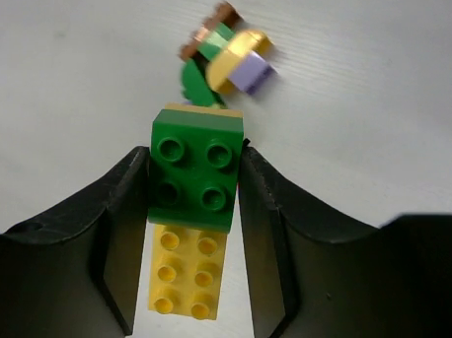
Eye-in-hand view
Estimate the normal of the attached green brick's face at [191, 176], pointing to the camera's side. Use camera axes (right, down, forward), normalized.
[0.02, 0.47, -0.88]
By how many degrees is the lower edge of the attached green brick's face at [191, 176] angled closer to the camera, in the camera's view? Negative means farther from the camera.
-29
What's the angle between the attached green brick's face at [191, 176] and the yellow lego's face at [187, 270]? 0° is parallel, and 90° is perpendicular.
7°
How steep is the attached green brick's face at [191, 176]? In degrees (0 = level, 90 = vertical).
30°
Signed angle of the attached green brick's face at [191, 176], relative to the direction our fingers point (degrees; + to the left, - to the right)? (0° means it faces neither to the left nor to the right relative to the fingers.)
3
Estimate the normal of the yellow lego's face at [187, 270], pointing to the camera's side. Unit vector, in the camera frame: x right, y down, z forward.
[0.10, 0.39, -0.91]
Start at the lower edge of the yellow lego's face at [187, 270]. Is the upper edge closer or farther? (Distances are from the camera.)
closer
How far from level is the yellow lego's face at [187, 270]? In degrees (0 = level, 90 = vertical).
30°
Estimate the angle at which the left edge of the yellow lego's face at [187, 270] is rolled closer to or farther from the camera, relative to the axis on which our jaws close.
closer to the camera by 2°
